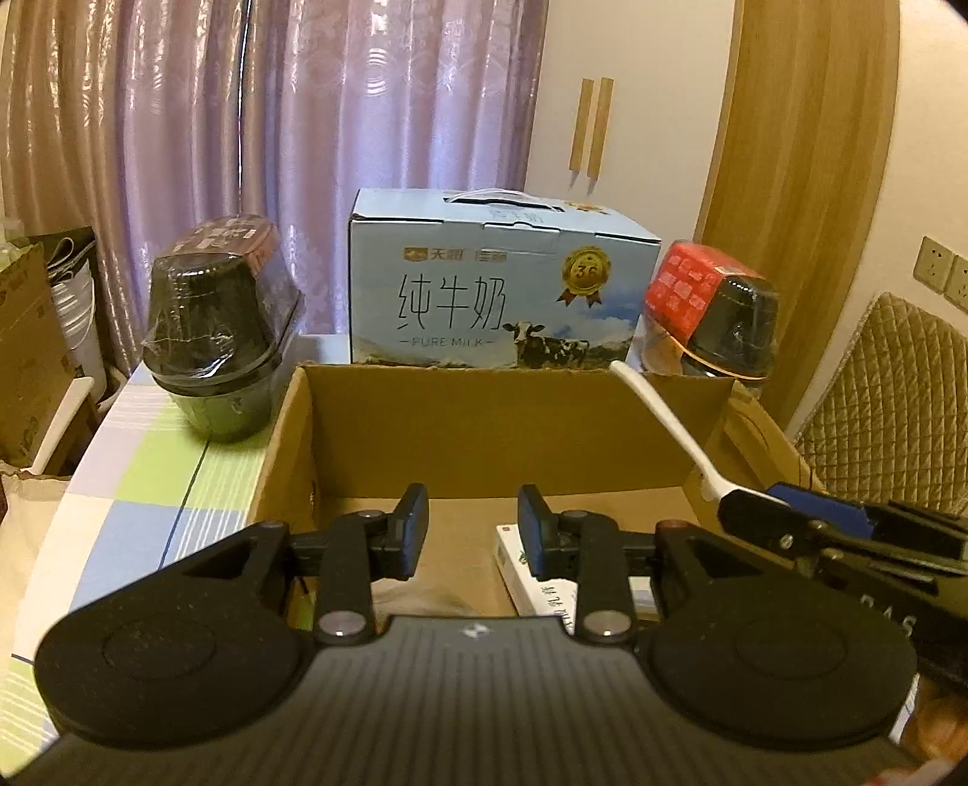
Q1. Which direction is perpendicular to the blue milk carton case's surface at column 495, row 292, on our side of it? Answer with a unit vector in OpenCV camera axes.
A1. [0.20, 0.58, -0.79]

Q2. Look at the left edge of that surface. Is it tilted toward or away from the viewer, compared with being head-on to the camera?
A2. toward

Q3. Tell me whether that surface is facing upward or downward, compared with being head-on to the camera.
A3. down

